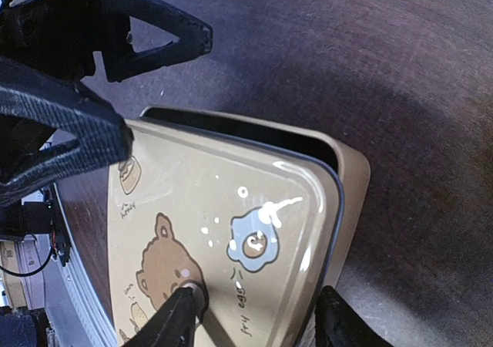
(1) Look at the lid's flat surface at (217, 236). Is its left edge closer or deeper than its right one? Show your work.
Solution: Normal (right, down, forward): [-0.56, 0.07, -0.82]
Result: deeper
